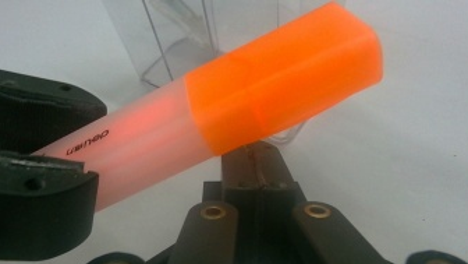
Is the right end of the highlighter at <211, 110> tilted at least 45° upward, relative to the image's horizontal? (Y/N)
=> N
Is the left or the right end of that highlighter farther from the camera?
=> Left
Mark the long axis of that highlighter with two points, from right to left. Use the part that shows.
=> <375, 30> and <54, 188>
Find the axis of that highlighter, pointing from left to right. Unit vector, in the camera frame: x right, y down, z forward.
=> x=0.90, y=-0.42, z=-0.08
